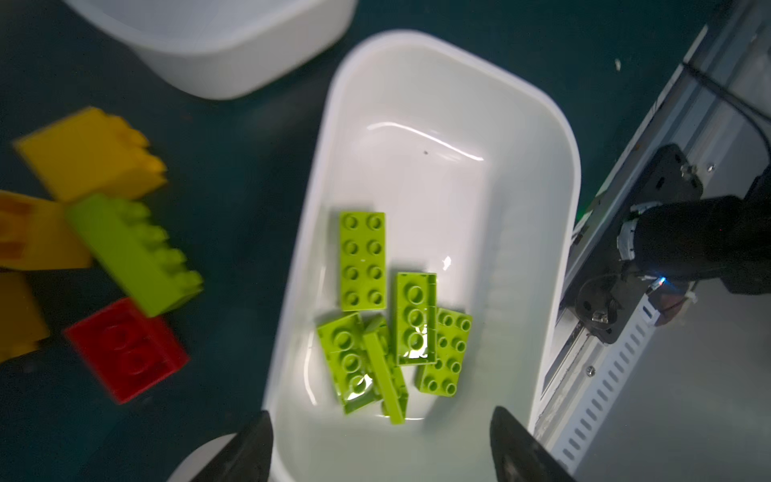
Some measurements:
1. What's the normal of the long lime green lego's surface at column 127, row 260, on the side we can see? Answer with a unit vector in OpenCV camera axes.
[0.31, -0.05, -0.95]
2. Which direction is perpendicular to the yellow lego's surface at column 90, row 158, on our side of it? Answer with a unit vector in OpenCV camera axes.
[0.31, -0.05, -0.95]
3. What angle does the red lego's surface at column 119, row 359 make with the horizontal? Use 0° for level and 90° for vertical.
2 degrees
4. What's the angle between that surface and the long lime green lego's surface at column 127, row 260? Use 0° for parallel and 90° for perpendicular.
1 degree
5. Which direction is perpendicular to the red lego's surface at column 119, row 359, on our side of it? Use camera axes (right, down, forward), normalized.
[0.29, -0.04, -0.95]
